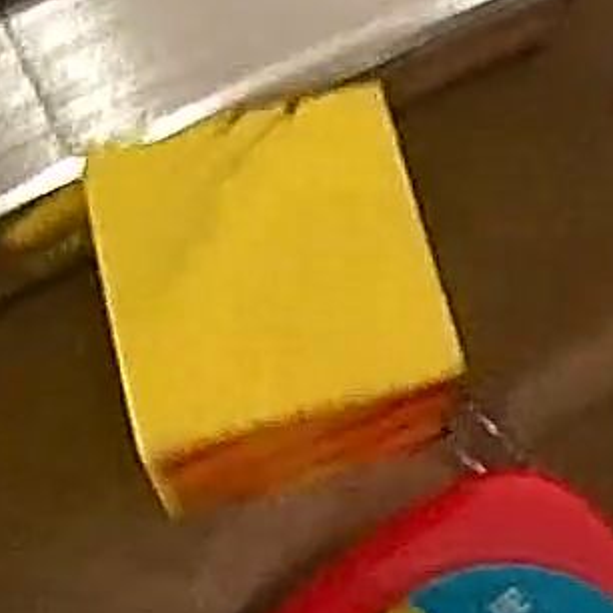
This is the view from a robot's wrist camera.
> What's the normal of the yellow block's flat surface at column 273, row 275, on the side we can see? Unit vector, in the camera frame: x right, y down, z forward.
x=-0.05, y=-0.38, z=-0.92
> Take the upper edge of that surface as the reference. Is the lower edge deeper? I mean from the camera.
No
